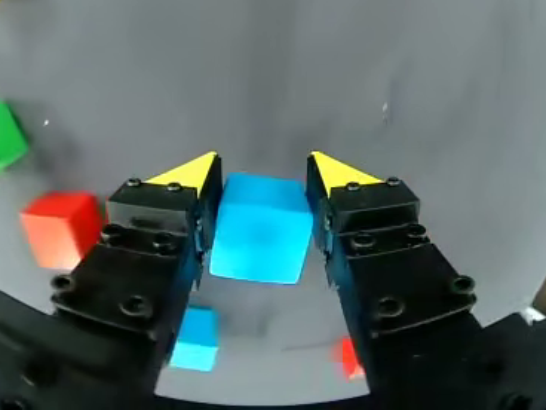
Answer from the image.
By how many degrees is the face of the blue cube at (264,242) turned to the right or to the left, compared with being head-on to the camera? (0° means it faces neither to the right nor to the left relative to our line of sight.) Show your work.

Normal (right, down, forward): x=0.06, y=0.37, z=-0.93
Result: Right by 2°

